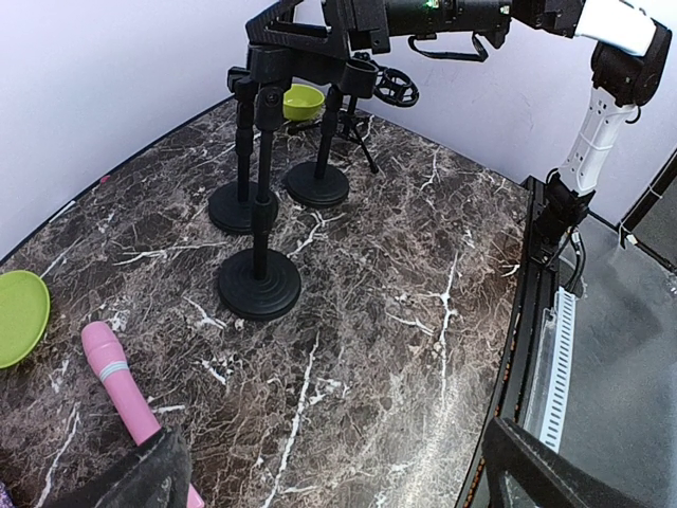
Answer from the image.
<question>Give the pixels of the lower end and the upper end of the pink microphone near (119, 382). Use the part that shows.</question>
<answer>(150, 439) and (91, 323)</answer>
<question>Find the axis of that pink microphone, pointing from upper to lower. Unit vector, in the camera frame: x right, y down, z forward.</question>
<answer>x=0.62, y=0.74, z=-0.27</answer>
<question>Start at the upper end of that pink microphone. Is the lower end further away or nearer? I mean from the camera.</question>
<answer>Nearer</answer>
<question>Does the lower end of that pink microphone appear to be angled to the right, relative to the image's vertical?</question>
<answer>Yes</answer>
